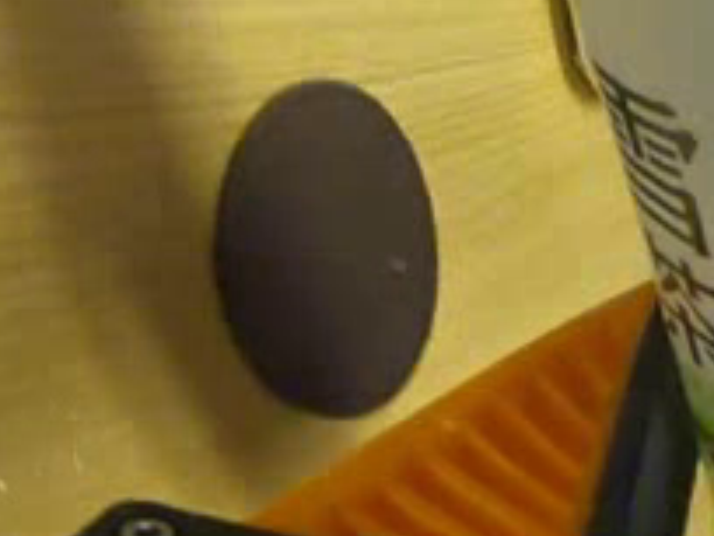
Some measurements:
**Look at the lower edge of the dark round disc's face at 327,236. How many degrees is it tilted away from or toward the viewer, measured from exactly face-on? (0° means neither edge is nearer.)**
0 degrees.

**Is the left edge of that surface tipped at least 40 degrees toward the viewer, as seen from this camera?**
Yep.

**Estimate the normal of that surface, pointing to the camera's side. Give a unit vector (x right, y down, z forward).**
x=0.80, y=0.01, z=-0.60

